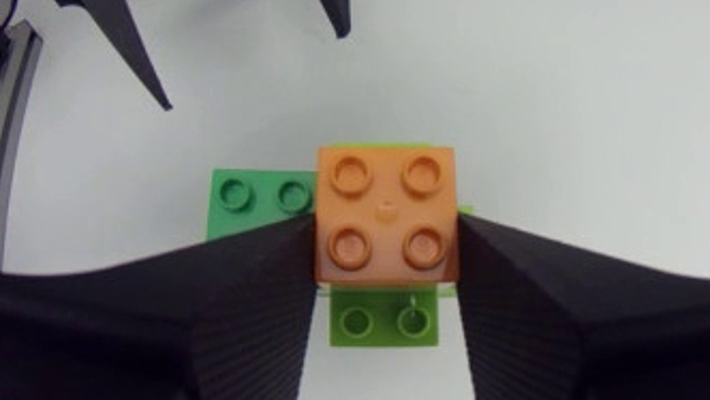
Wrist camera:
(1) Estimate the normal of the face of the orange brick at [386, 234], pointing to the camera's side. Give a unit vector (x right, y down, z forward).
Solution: x=-0.06, y=-0.19, z=-0.98
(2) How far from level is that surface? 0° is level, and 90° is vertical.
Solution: 18°
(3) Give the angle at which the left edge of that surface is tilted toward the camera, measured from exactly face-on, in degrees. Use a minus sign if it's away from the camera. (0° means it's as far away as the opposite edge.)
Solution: 0
